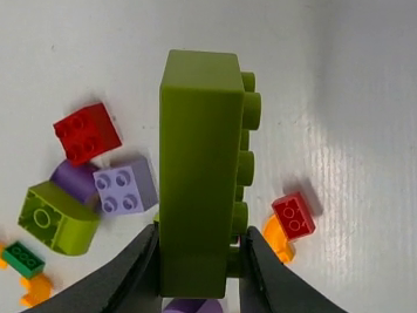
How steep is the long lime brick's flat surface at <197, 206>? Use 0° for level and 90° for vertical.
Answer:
26 deg
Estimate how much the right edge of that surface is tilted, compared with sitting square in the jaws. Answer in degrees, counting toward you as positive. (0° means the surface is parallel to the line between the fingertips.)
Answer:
-1
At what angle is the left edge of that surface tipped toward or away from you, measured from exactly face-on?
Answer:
Away from me by 3 deg
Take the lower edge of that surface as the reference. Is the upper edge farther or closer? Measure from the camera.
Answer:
Closer
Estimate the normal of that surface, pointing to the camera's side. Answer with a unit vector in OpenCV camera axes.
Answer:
[-0.02, 0.49, -0.87]
